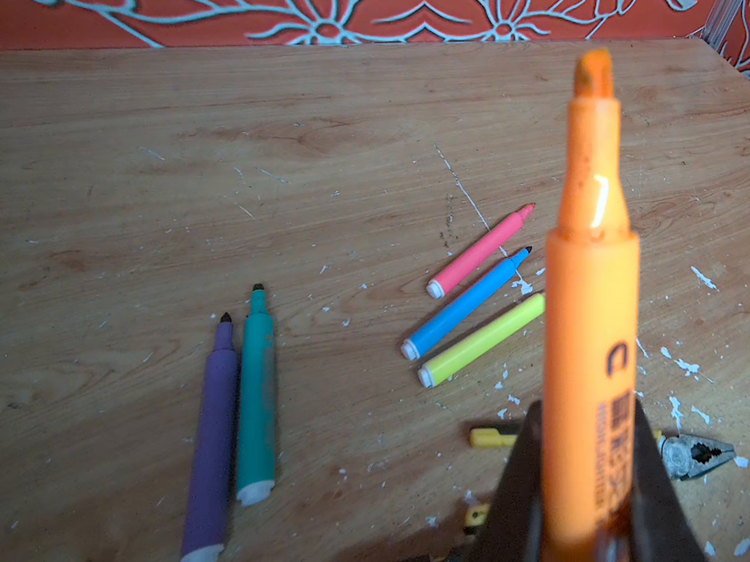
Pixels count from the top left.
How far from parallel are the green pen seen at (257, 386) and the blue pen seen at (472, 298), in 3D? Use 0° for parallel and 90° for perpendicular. 64 degrees
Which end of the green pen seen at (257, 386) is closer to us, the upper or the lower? lower
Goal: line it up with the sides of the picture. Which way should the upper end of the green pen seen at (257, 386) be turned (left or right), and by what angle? turn it left by 1 degree
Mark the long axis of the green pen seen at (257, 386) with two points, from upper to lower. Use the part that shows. (259, 283) and (255, 504)
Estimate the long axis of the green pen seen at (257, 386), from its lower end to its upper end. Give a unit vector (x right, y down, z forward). x=-0.17, y=-0.81, z=0.56
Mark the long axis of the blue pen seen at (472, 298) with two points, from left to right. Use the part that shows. (405, 356) and (531, 247)
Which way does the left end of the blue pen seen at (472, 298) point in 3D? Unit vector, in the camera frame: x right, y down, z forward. x=-0.81, y=0.54, z=-0.24
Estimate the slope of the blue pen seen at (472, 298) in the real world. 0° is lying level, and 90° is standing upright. 0 degrees
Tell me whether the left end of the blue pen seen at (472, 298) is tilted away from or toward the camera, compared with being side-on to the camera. toward
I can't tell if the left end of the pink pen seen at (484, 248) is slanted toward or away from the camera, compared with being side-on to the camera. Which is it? toward
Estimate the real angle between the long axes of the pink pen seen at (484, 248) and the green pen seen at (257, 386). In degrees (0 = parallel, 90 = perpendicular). 61 degrees
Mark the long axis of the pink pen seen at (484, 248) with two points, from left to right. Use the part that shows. (430, 295) and (534, 204)
